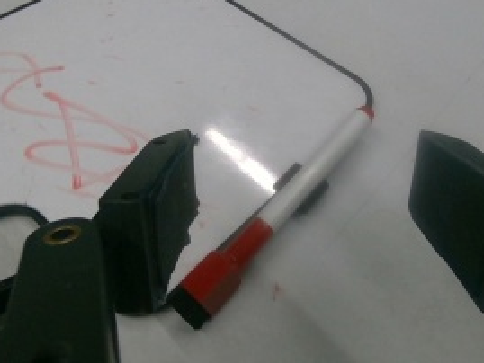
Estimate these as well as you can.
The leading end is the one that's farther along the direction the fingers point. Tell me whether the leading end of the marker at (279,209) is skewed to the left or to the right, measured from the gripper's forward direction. right
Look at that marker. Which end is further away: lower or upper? upper
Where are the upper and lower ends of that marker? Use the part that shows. (371,109) and (181,315)
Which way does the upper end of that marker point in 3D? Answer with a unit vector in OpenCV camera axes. [0.67, -0.64, 0.38]
